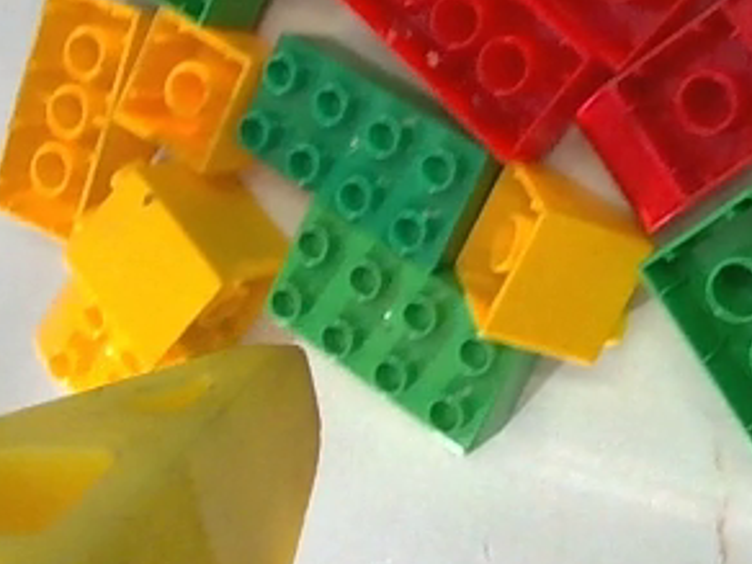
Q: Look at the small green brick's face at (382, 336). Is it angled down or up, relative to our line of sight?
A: Down.
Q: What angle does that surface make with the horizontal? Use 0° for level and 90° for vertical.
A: 2 deg.
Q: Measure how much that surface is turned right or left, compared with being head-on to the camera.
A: 31 deg left.
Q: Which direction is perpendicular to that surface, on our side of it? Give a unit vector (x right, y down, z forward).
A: (-0.51, 0.13, -0.85)
